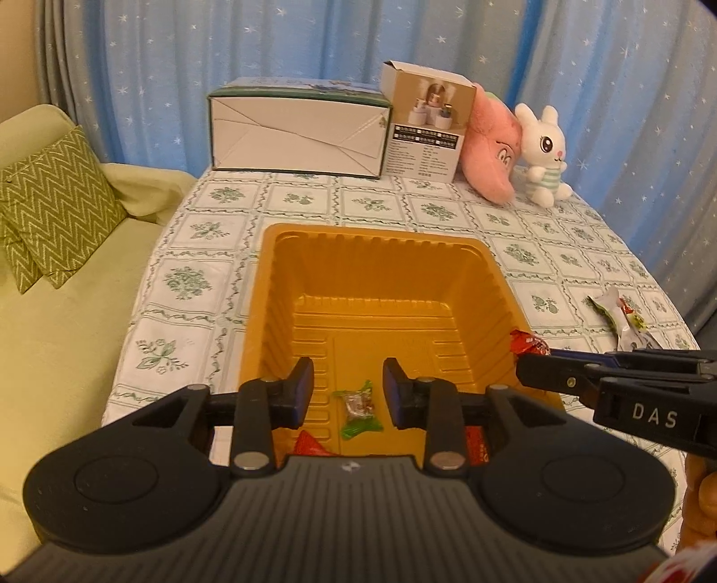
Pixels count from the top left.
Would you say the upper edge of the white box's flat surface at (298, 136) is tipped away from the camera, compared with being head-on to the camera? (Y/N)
N
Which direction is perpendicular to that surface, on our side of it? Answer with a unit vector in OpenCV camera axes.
(0.09, 0.66, -0.75)
